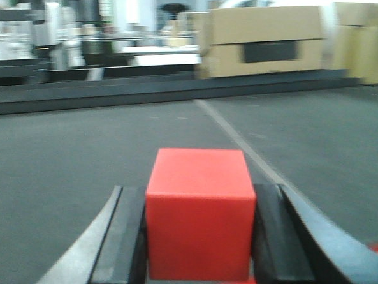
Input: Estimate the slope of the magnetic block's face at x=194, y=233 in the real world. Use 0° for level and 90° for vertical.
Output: 89 degrees.
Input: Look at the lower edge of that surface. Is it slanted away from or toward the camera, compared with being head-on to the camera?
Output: Away.
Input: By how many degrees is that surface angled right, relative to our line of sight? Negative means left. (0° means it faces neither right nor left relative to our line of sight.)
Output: -1
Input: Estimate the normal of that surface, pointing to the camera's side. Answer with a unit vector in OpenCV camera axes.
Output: [-0.04, 0.40, -0.92]
